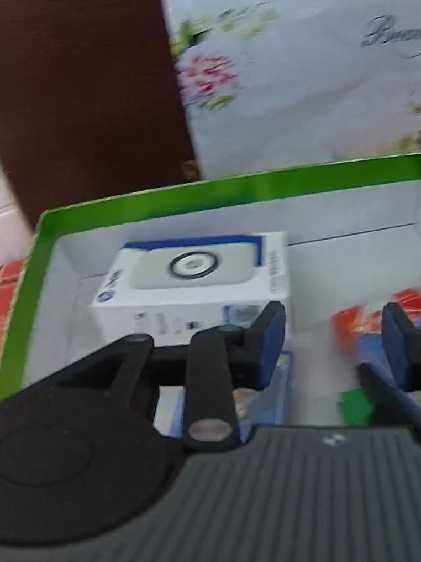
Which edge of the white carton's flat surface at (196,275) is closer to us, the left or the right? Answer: The right edge.
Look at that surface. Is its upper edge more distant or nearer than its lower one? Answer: More distant.
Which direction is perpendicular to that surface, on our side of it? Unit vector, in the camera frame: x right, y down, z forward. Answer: (-0.17, -0.81, -0.56)
